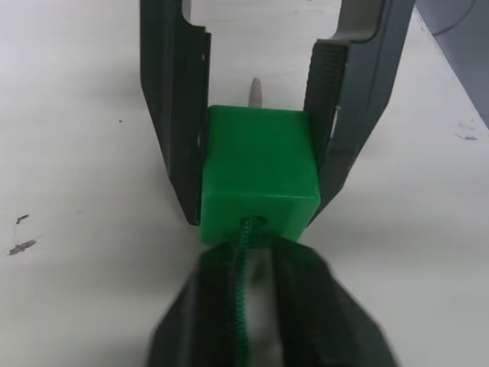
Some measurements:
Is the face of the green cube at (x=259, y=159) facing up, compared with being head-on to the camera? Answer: Yes.
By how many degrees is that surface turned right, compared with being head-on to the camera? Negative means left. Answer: 10
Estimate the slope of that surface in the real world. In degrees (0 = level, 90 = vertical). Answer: 4°.
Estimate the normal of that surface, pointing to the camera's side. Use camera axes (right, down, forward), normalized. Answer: (0.11, -0.52, -0.85)
